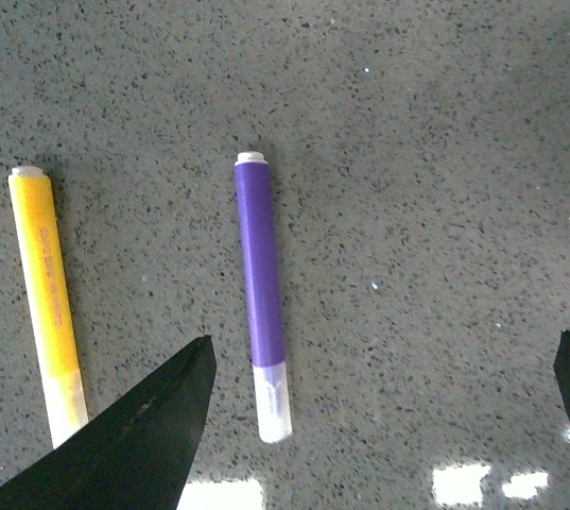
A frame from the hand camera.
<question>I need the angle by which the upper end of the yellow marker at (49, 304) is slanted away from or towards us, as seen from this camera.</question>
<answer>towards us by 3 deg</answer>
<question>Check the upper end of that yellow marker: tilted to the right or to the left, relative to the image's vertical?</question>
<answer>to the left</answer>
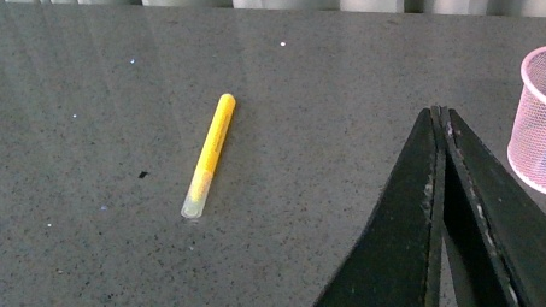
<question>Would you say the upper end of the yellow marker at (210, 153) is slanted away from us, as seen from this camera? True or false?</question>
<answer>true</answer>
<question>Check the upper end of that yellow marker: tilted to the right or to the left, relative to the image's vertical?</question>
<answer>to the right</answer>
